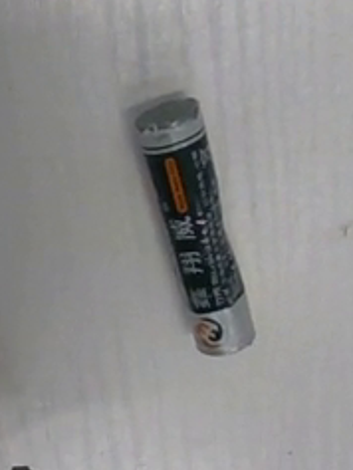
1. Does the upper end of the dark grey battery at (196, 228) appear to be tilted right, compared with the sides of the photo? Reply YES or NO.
NO
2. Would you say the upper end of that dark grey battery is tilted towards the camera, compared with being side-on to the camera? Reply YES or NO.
YES
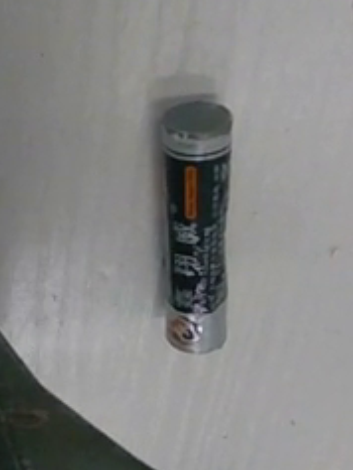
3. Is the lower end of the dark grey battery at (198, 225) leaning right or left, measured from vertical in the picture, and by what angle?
1 deg right
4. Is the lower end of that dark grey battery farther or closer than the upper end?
farther
